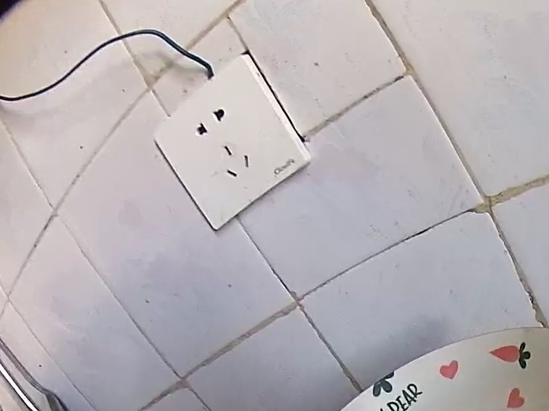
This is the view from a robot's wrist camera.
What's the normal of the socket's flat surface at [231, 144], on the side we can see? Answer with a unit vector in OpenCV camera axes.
(-0.42, 0.29, -0.86)

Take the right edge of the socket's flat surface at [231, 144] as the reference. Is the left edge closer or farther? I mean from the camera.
Farther.

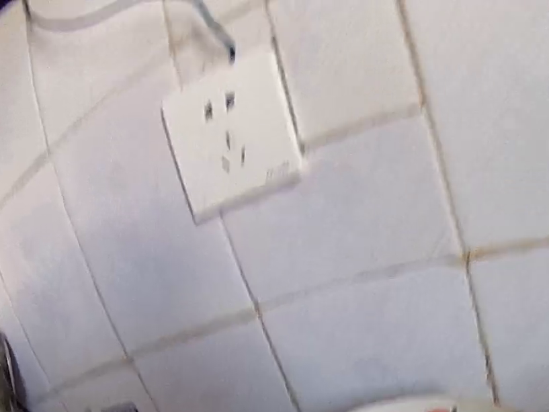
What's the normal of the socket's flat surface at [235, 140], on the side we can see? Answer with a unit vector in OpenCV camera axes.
(-0.45, 0.20, -0.87)

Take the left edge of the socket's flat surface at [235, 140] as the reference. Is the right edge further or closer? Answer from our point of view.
Closer.

